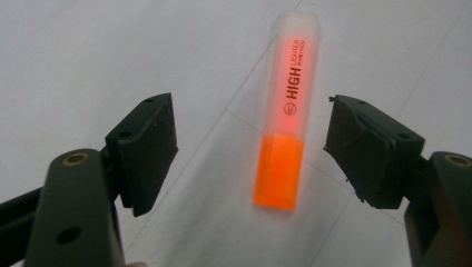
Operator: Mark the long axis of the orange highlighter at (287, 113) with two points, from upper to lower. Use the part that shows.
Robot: (302, 11) and (273, 207)
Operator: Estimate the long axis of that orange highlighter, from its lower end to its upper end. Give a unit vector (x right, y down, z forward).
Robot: x=0.18, y=-0.97, z=0.14
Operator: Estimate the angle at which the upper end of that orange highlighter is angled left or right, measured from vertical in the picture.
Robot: Right by 9 degrees
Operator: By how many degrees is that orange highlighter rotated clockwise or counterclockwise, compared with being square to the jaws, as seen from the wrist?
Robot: Clockwise by 11 degrees
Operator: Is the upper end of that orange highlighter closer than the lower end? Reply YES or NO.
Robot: NO
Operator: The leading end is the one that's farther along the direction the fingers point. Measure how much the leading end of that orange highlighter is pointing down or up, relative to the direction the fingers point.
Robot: Up by 64 degrees
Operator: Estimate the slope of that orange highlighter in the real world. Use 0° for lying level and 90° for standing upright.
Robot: 0 degrees
